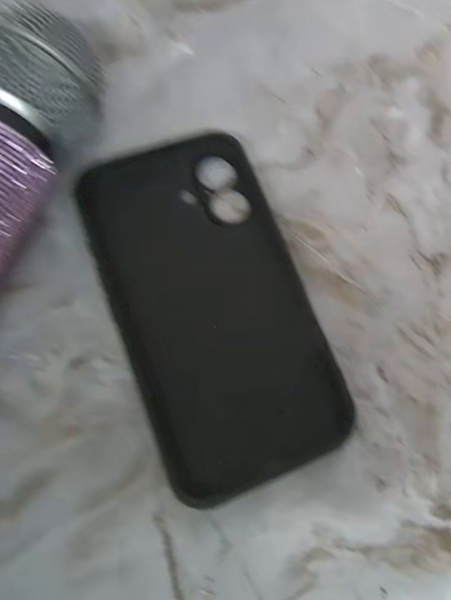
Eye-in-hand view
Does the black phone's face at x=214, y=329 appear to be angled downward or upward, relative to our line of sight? up
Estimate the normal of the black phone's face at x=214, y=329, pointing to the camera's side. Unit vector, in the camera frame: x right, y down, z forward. [-0.07, -0.45, -0.89]
